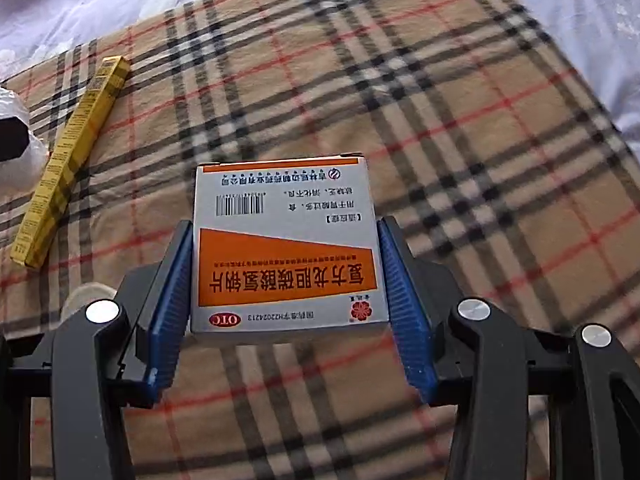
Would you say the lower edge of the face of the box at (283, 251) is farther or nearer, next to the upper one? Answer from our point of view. nearer
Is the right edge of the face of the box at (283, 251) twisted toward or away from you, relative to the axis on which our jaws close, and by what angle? toward by 5 degrees
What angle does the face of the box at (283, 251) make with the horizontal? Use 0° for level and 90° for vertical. 8 degrees
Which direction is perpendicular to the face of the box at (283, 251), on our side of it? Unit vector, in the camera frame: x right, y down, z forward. x=-0.03, y=-0.31, z=-0.95
